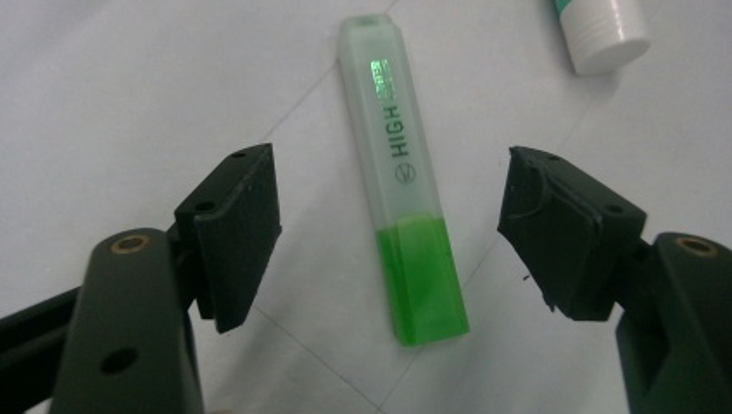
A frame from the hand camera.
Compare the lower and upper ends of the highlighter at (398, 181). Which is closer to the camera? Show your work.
Ends: lower (434, 341); upper (360, 15)
Axis, upper to lower (right, down, forward): [0.20, 0.97, -0.17]
Result: The lower end.
